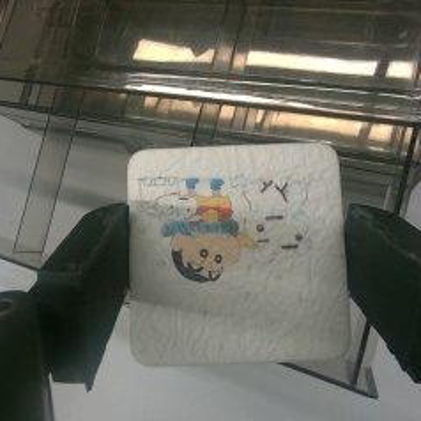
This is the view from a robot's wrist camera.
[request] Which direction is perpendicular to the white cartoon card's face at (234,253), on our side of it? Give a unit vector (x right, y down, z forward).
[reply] x=0.00, y=-0.05, z=-1.00
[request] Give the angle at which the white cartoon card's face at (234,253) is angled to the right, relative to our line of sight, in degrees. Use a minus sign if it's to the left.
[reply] 4
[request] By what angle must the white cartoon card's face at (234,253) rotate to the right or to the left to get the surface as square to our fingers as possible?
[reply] Turn it 1 degree right
